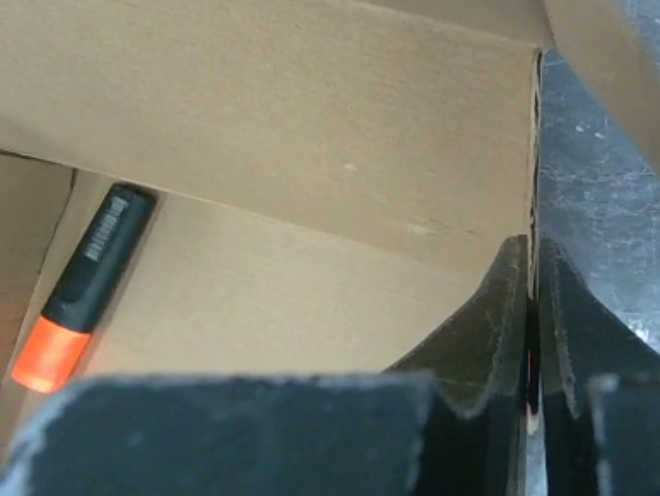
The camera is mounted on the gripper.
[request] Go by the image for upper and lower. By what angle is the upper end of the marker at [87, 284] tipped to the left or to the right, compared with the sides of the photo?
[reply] right by 29°
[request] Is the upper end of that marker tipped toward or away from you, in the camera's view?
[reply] toward
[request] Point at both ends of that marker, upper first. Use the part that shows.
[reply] [139, 190] and [28, 389]
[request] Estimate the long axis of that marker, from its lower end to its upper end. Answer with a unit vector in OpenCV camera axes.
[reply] (0.43, -0.89, -0.12)
